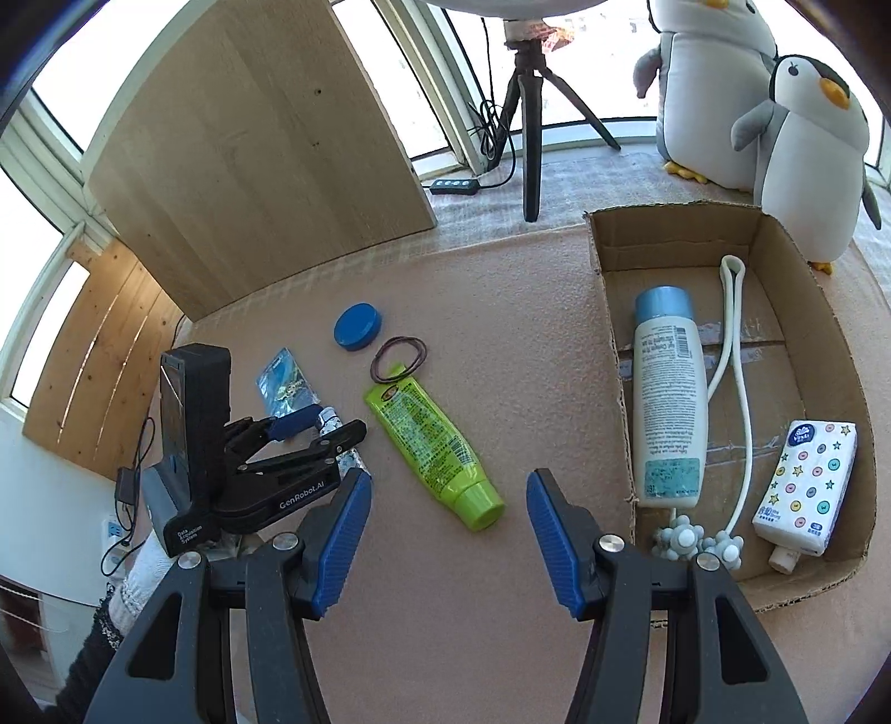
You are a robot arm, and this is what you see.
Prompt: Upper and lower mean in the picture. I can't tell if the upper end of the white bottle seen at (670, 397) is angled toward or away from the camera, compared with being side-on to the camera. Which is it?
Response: away

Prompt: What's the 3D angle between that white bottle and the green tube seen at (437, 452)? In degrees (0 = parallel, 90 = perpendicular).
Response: 52 degrees

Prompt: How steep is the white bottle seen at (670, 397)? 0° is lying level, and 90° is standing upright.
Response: 1 degree

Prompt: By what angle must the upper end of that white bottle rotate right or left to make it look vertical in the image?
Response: turn it right by 1 degree

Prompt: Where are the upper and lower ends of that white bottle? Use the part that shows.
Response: (661, 286) and (665, 508)

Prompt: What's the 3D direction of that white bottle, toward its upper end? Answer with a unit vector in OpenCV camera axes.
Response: (0.25, -0.86, 0.44)

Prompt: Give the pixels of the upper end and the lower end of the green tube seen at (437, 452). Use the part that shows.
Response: (385, 378) and (490, 524)

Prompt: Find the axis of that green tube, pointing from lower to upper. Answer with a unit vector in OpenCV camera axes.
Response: (-0.49, -0.49, 0.72)

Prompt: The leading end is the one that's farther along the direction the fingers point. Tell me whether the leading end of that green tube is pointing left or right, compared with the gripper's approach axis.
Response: left

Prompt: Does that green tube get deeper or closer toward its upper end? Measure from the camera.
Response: deeper

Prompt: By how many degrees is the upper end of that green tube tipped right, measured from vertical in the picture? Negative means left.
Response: -36

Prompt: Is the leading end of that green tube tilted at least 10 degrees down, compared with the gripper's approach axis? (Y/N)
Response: N

